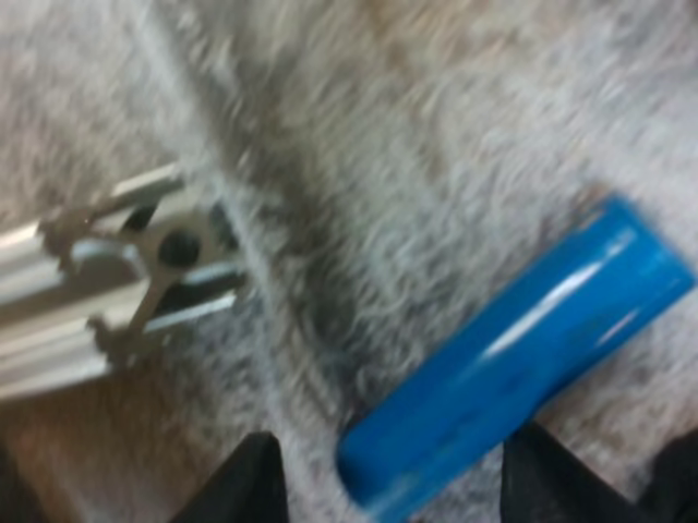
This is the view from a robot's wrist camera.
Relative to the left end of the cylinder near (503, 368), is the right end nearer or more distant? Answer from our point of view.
nearer
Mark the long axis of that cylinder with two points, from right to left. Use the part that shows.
(661, 234) and (353, 498)
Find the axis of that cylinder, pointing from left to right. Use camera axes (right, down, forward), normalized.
x=0.66, y=-0.68, z=-0.31
